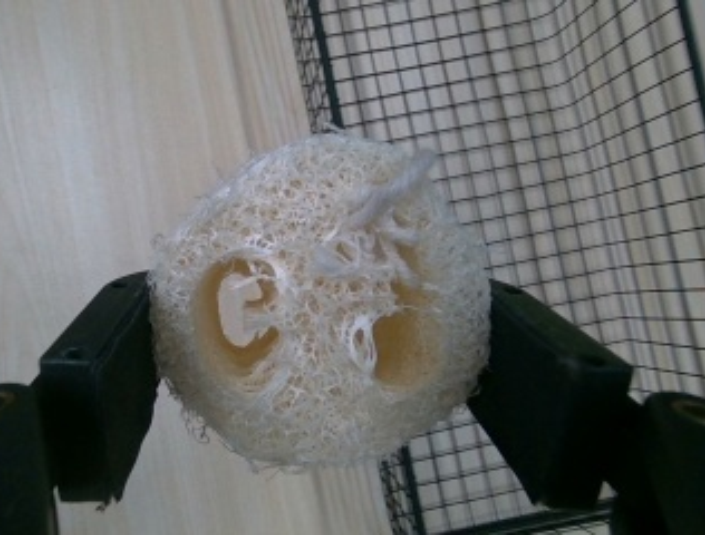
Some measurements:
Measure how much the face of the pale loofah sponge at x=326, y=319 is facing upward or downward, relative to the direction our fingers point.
Up by 11 degrees

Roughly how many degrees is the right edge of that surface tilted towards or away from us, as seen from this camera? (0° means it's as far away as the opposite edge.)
Away by 8 degrees

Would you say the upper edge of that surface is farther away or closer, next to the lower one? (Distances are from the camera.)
Closer

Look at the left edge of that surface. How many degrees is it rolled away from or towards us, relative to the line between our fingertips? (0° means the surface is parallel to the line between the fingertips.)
0 degrees

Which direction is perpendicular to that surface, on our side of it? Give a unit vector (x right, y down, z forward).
[0.18, 0.12, -0.98]

